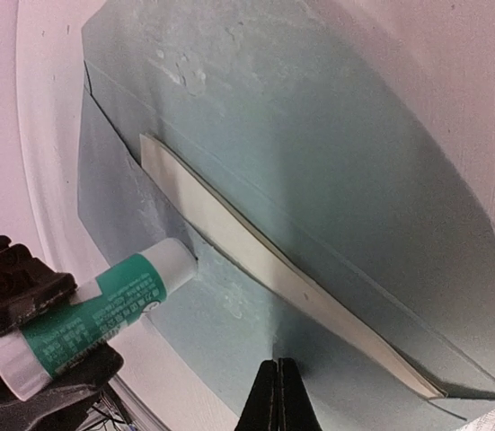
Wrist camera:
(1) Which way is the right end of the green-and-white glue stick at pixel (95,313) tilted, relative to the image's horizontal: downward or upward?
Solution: Upward.
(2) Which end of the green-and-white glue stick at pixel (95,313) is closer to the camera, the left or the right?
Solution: The left end.
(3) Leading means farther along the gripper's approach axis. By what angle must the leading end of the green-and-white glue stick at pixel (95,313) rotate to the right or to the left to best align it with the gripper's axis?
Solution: Turn it to the left by 27°.
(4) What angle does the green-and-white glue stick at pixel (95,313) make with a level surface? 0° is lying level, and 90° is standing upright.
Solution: 79°.
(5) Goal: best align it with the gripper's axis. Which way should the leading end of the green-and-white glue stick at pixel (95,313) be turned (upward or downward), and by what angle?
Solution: Turn it upward by 1°.
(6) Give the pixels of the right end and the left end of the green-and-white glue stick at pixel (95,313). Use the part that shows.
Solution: (187,248) and (4,382)
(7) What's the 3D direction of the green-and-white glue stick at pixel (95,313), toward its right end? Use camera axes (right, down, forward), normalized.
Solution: x=0.54, y=-0.38, z=0.75
